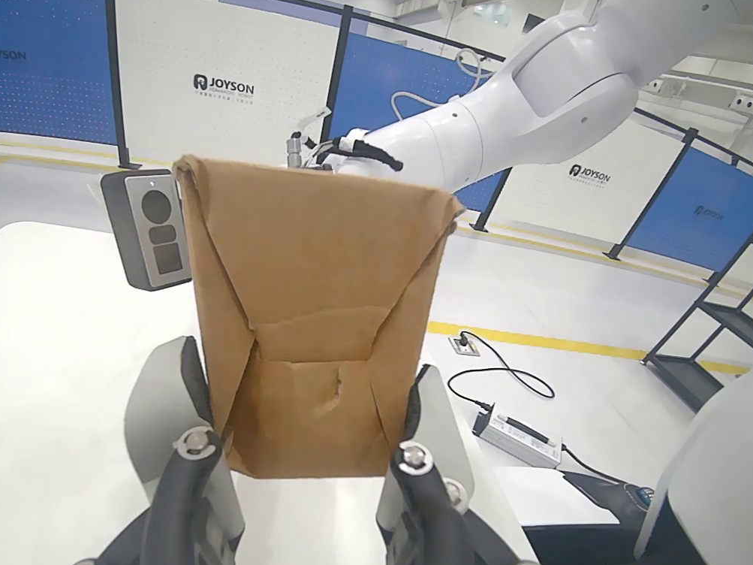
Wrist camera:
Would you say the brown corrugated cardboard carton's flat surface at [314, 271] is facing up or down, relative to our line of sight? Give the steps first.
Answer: Normal (right, down, forward): x=0.23, y=0.28, z=-0.93
Result: down
